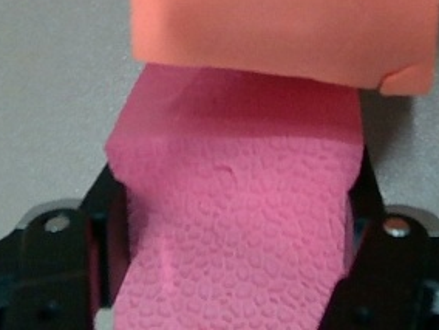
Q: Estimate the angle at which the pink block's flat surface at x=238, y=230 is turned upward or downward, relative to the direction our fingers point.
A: down by 4 degrees
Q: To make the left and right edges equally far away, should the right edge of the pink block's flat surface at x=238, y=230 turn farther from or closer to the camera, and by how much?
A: turn it farther from the camera by 7 degrees
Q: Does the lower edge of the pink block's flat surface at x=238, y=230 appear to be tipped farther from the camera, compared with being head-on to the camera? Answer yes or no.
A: yes
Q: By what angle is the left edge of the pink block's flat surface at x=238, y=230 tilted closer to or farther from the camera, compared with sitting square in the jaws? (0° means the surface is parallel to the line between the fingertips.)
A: farther by 2 degrees
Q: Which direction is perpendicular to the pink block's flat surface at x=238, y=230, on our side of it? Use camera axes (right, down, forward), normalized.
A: [-0.14, 0.46, -0.88]
